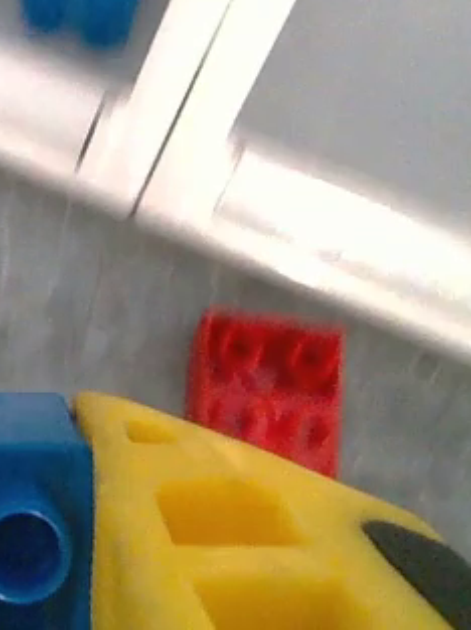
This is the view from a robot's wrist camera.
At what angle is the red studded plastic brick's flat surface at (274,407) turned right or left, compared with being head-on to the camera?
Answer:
right by 14°
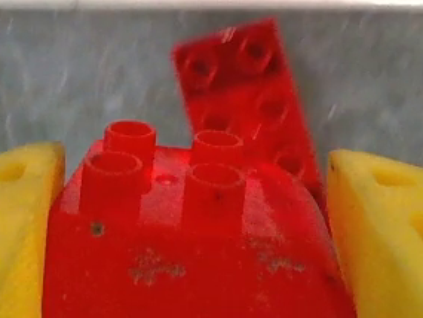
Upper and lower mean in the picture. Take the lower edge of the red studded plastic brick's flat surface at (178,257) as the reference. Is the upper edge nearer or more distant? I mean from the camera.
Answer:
more distant
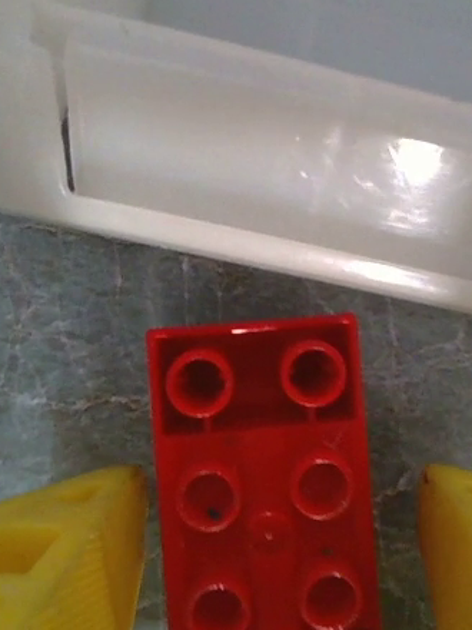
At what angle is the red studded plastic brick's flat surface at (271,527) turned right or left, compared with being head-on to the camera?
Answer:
right by 4°
